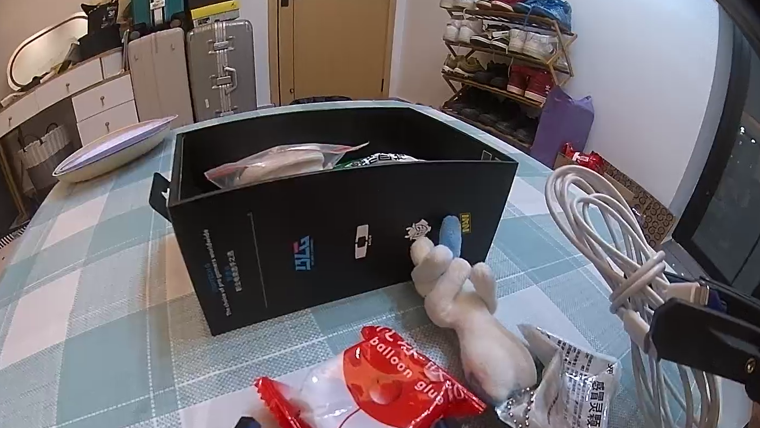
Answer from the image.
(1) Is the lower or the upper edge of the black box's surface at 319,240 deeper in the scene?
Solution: the lower edge
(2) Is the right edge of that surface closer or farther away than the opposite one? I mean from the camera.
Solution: farther away
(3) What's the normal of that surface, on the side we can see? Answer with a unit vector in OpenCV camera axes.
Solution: [0.47, 0.48, -0.74]
